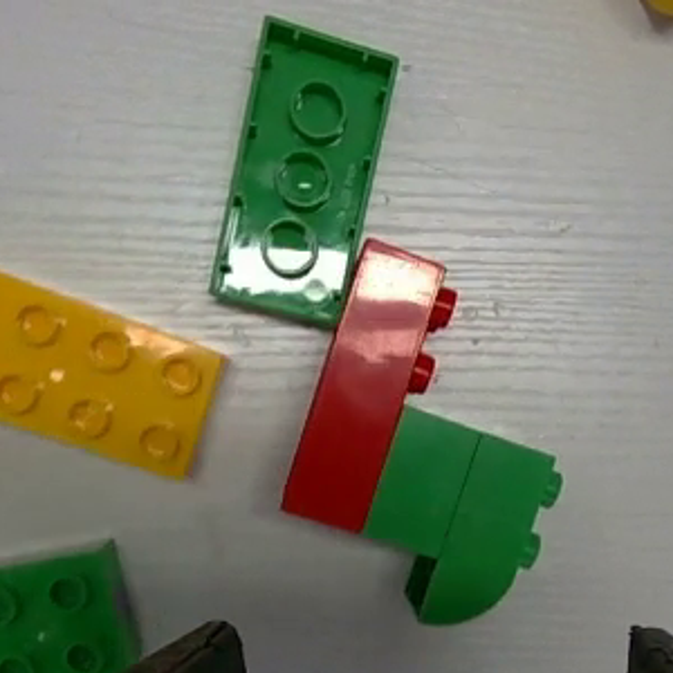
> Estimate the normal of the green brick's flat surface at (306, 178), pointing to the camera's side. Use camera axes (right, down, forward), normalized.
(0.07, -0.04, -1.00)
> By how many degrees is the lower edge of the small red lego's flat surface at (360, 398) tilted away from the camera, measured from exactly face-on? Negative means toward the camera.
0
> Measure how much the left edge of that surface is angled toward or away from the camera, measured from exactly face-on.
toward by 1°
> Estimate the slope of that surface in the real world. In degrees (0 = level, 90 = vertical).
2°
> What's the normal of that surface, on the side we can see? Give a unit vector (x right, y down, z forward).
(0.00, -0.07, -1.00)
